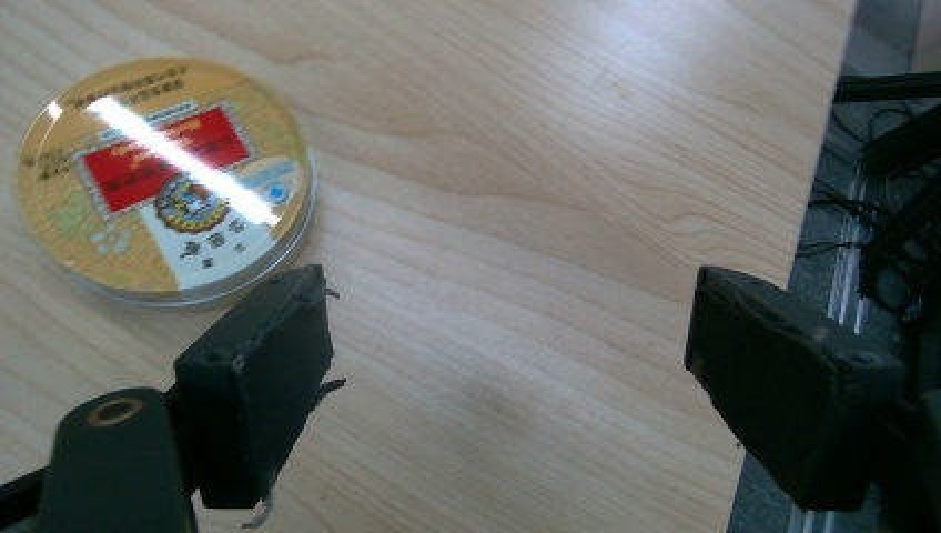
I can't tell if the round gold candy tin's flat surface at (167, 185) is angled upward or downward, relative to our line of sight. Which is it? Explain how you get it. Normal (right, down, forward): (0.21, -0.31, -0.93)
Result: up
